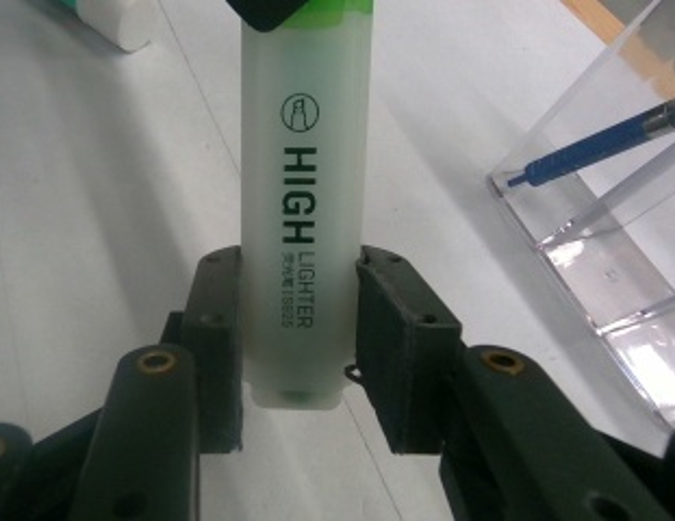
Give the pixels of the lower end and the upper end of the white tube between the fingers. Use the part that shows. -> [296, 407] and [308, 1]
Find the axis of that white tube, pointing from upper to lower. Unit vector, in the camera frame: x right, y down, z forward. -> (-0.04, 0.99, 0.15)
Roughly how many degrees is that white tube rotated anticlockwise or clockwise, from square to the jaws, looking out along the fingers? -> clockwise by 1 degree
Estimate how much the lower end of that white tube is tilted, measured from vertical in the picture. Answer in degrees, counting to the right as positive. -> -2
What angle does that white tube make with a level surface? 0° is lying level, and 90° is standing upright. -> 39 degrees
